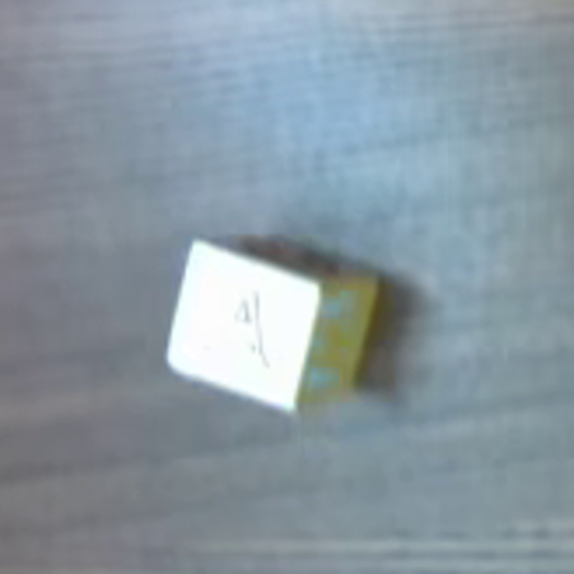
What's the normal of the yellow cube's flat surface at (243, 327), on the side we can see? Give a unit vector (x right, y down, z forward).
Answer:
(-0.47, 0.07, -0.88)
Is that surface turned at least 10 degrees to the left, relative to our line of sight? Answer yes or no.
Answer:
yes
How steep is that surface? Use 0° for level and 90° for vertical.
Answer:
0 degrees
